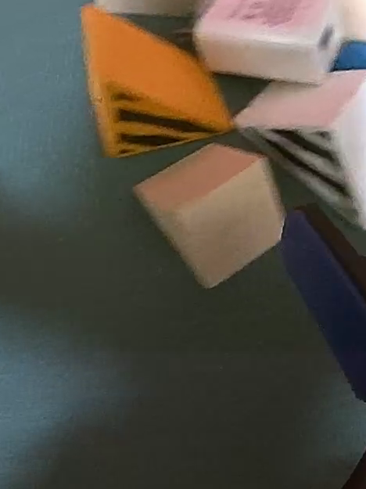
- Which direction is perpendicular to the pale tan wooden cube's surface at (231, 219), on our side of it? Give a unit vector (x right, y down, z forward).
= x=0.42, y=0.40, z=-0.81
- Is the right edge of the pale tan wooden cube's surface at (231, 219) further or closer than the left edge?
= further
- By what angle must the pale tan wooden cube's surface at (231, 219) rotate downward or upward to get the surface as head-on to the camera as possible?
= turn it upward by 24 deg
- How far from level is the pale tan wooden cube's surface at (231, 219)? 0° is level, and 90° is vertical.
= 47 deg
